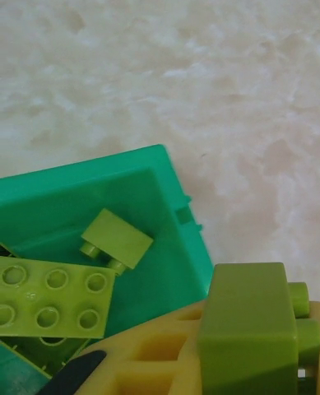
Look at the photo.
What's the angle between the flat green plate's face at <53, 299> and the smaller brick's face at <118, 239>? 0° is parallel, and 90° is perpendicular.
6 degrees.

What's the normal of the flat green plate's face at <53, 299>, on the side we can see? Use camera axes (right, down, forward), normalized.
x=0.23, y=-0.28, z=-0.93

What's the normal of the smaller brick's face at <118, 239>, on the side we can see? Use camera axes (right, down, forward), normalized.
x=0.18, y=-0.19, z=-0.97

